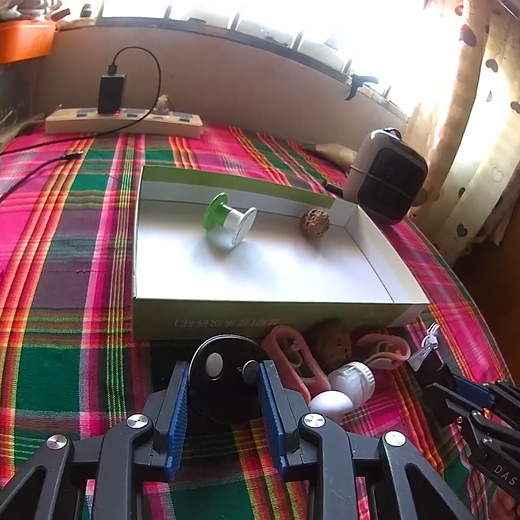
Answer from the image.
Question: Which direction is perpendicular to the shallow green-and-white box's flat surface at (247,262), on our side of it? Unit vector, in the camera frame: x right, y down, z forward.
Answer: [0.35, -0.71, -0.61]

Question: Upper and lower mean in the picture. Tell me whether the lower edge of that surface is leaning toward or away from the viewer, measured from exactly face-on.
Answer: Toward the viewer

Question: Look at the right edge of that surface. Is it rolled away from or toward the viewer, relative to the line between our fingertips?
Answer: Away from the viewer

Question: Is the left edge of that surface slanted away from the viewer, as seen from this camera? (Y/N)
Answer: N

